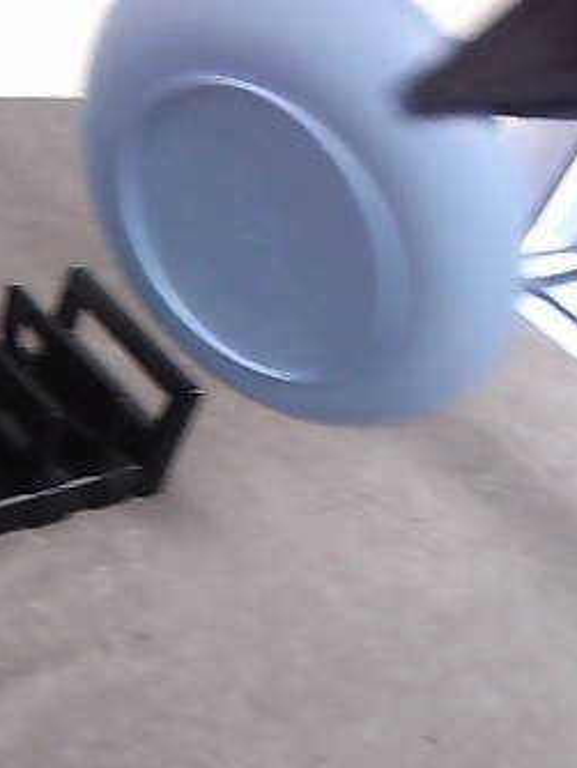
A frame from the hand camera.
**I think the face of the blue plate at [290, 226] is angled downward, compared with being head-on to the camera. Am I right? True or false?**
True.

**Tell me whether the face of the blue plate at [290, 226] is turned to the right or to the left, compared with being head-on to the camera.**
Left.

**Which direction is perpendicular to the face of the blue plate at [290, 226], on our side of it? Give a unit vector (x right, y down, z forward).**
x=-0.59, y=0.56, z=-0.58

